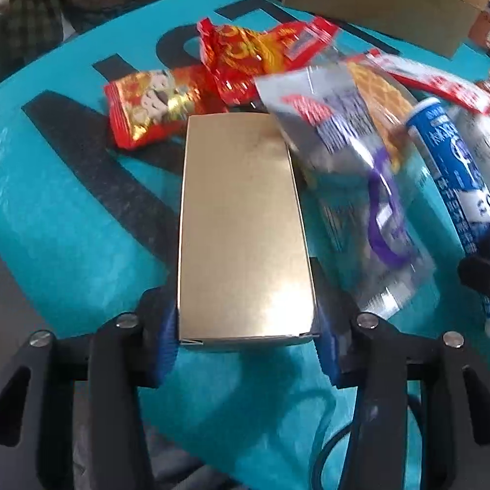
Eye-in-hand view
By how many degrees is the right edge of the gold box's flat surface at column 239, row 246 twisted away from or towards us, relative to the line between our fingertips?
2° away.
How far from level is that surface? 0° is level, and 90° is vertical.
8°.
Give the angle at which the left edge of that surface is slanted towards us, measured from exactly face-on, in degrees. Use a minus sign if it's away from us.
2
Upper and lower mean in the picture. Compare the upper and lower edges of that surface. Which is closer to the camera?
Lower.
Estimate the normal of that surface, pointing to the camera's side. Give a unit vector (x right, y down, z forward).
[0.05, -0.41, -0.91]
